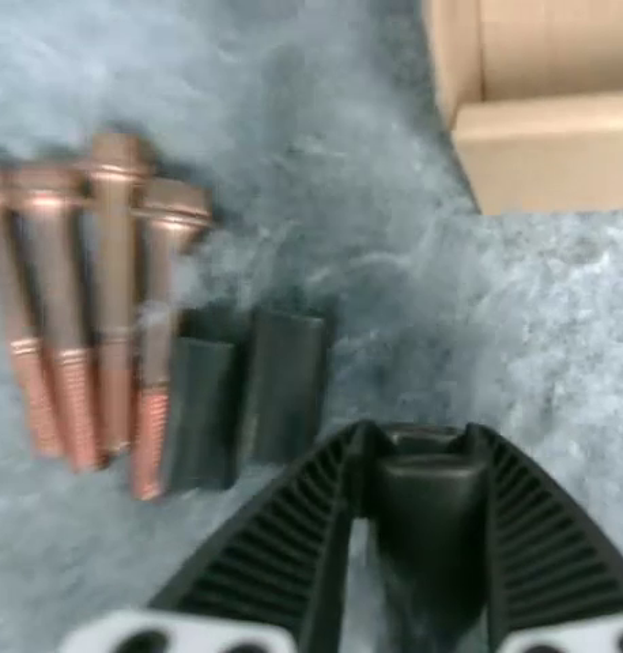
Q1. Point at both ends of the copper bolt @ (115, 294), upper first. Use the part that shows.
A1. (115, 133) and (116, 452)

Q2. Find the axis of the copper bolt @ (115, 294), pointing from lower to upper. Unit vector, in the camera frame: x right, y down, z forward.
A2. [0.02, -1.00, -0.09]

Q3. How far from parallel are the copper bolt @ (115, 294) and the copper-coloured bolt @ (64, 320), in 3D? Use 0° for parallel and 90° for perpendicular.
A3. 9°.

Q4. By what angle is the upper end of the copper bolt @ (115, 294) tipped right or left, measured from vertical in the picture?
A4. 0°.

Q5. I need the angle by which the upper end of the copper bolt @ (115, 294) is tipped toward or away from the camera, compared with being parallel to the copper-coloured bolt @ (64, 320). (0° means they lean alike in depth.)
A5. Toward by 5°.

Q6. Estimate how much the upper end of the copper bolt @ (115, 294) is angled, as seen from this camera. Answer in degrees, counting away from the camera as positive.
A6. -3

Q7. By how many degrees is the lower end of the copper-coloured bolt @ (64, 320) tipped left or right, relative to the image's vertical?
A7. Right by 8°.

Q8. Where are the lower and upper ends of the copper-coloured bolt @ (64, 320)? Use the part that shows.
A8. (85, 470) and (43, 165)

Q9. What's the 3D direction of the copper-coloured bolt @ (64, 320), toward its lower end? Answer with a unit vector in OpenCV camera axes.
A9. [0.12, 0.99, 0.03]

